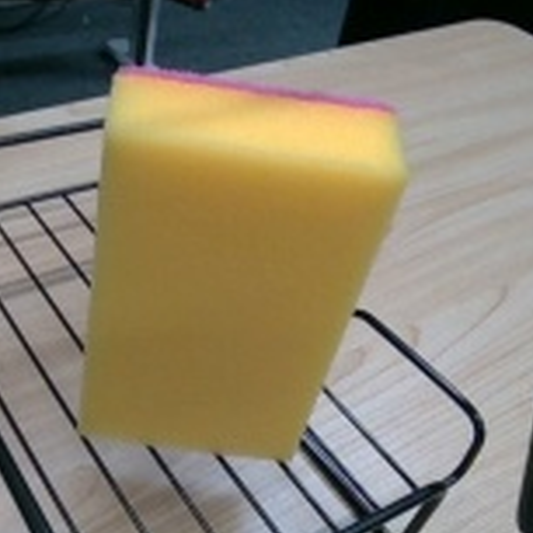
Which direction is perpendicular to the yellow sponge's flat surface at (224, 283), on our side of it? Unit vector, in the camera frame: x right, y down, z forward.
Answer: (0.07, 0.62, -0.78)
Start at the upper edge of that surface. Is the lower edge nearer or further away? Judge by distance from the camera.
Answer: Further away
